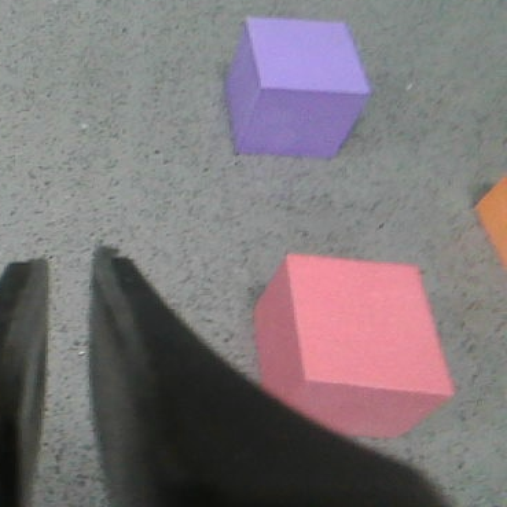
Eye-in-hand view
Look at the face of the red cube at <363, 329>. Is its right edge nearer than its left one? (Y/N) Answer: N
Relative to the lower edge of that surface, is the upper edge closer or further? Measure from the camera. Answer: further
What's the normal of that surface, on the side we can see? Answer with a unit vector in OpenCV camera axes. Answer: [0.25, -0.51, -0.82]
